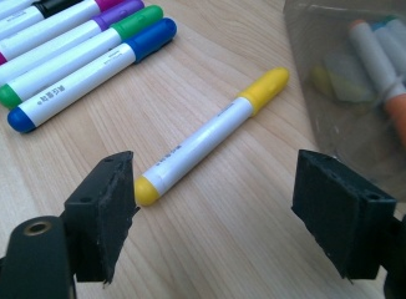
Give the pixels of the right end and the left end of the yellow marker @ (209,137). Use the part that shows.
(287,70) and (134,200)
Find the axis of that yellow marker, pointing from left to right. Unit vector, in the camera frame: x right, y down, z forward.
[0.67, -0.58, 0.46]
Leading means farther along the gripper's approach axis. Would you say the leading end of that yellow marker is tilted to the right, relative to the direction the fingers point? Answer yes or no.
yes
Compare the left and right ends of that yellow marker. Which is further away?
the right end
